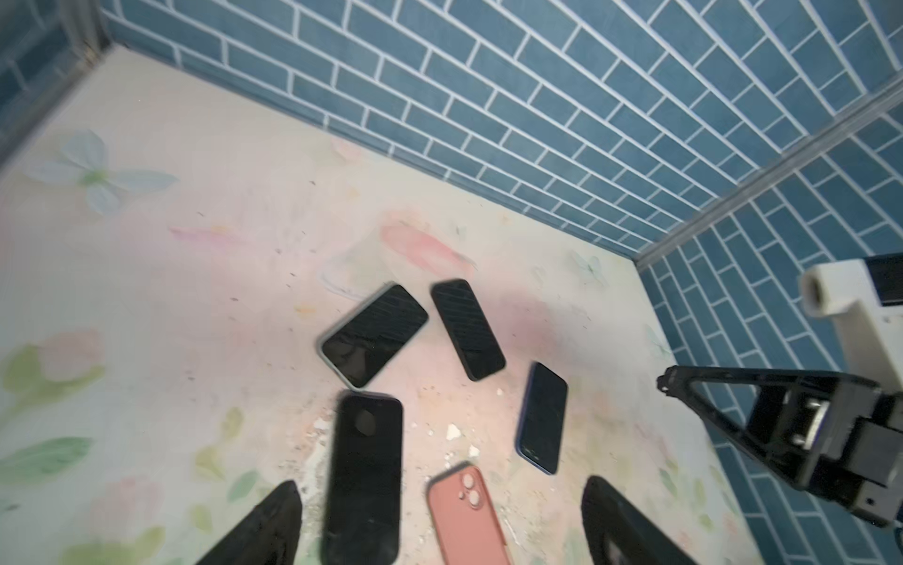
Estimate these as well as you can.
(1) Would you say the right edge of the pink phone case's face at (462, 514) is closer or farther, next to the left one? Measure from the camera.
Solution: Farther
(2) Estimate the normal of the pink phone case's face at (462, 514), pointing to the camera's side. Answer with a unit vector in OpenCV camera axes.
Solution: (0.50, -0.53, -0.68)
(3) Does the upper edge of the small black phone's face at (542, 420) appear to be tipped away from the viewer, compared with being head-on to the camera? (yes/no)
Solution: Yes
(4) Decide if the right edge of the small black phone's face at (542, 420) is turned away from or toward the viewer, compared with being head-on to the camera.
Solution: Away
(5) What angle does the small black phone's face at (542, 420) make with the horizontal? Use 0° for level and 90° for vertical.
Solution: 1°
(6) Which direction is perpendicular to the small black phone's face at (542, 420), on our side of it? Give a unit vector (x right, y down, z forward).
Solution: (0.48, -0.52, -0.70)
